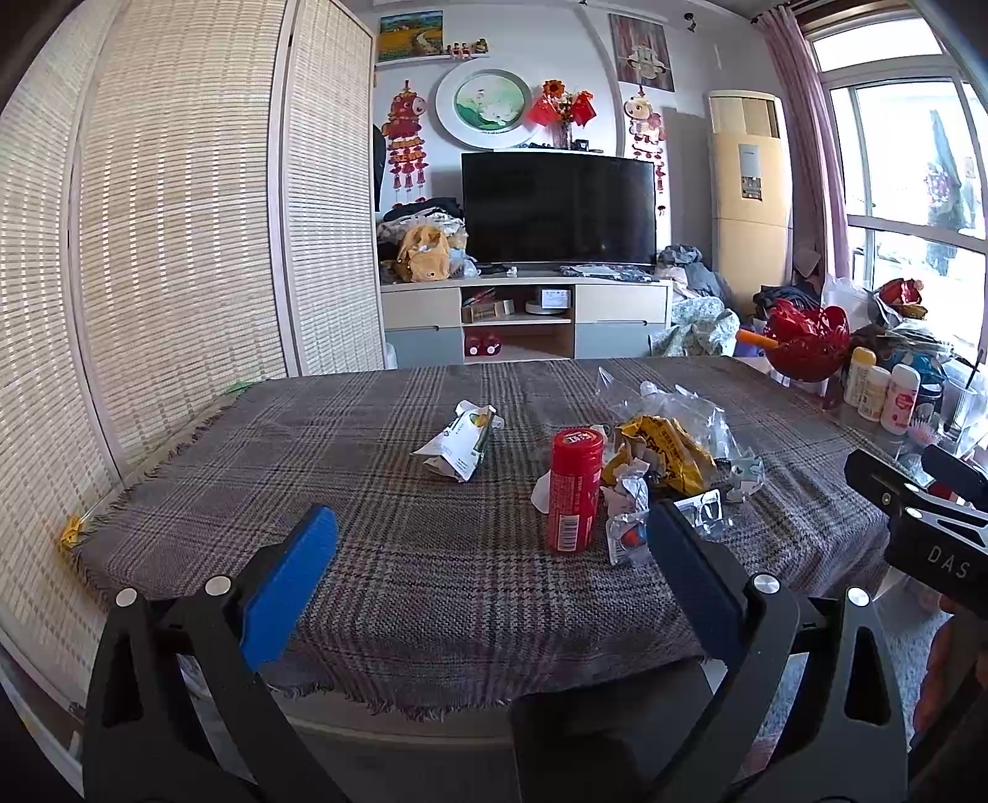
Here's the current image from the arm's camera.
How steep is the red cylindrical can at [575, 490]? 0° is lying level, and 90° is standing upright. 86 deg
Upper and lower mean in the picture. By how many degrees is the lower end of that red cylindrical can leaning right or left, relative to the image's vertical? 4 deg left
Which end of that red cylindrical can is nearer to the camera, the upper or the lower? upper
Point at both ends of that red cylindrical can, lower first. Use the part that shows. [569, 556] and [578, 424]
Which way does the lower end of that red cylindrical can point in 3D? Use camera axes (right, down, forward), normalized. (0.04, 0.94, 0.33)
